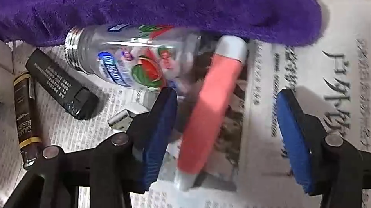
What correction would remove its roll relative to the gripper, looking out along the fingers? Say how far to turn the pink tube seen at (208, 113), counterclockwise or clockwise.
Turn it counterclockwise by 23 degrees.
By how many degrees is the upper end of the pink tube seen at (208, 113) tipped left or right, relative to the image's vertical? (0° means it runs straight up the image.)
Right by 20 degrees.
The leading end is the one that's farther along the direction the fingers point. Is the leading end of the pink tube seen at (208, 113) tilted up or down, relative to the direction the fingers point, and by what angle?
Up by 50 degrees.
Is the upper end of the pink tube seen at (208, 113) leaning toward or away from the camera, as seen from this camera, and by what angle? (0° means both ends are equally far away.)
Away by 5 degrees.
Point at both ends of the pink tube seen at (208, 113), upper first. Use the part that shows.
(235, 36) and (180, 189)
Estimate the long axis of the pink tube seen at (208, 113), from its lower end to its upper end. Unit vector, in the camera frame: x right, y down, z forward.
[0.36, -0.93, 0.08]
